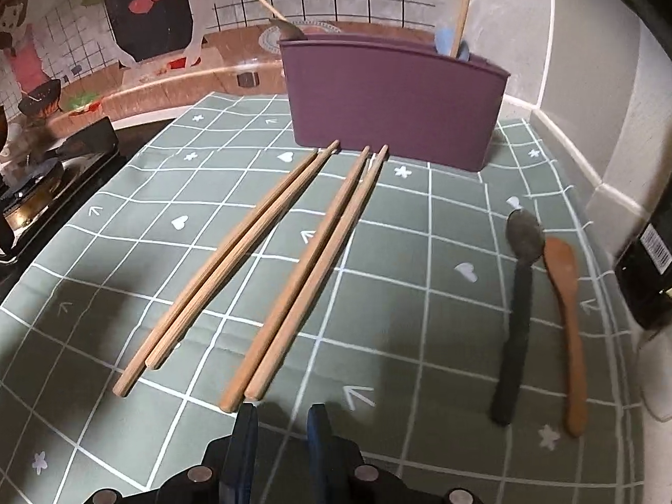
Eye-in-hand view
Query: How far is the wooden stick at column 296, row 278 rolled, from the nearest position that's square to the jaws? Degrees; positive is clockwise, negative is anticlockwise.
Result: 32
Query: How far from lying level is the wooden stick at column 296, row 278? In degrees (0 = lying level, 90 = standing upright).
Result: 0°.
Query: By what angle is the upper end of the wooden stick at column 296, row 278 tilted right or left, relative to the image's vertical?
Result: Right by 29°.
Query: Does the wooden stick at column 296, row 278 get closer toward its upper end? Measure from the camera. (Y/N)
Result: N
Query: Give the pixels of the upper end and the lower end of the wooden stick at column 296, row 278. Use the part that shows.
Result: column 370, row 147 and column 224, row 411
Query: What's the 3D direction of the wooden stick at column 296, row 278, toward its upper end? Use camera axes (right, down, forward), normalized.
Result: [0.32, -0.66, 0.68]
